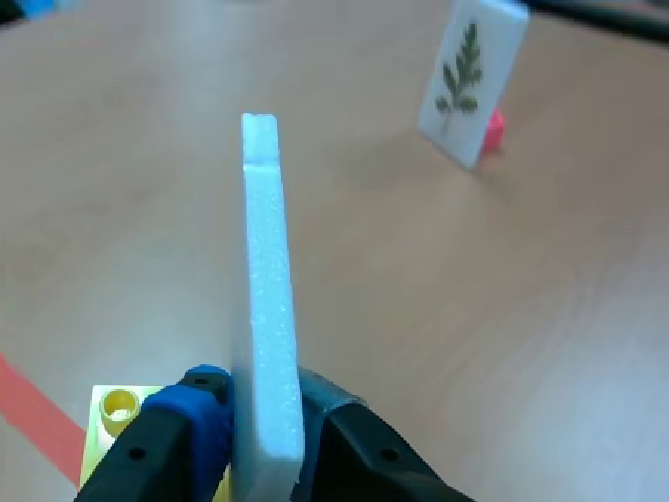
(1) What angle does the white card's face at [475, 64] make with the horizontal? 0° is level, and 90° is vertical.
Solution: 79°
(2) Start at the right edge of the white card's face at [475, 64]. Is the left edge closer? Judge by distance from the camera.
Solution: no
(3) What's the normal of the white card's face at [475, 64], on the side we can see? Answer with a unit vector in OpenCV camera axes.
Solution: (-0.77, 0.17, -0.61)
